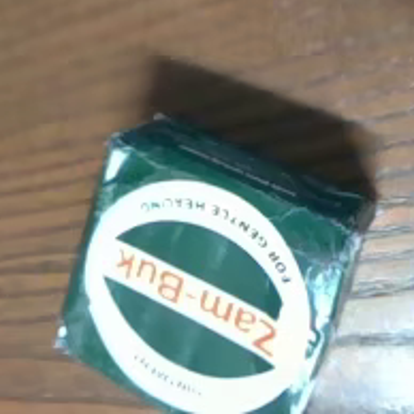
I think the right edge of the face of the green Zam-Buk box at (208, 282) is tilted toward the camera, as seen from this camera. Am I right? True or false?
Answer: true
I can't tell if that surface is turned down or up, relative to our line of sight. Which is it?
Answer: down
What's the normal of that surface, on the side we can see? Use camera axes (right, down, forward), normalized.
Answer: (-0.36, 0.28, -0.89)
